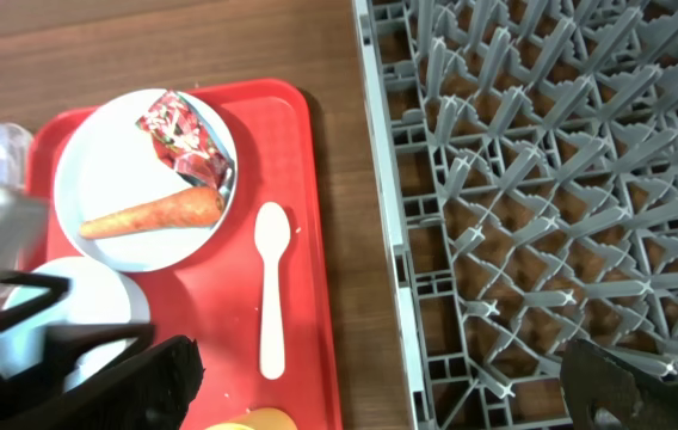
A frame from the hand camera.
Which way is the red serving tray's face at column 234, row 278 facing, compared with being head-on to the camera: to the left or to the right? Left
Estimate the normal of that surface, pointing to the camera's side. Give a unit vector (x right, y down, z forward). (-0.17, -0.22, -0.96)
